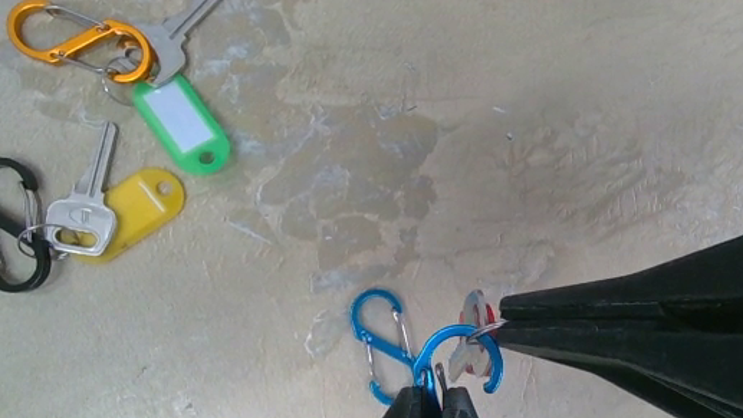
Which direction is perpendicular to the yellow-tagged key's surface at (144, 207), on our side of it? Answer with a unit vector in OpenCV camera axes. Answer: x=0.11, y=-0.17, z=-0.98
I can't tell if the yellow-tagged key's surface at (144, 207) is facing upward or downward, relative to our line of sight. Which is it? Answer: upward
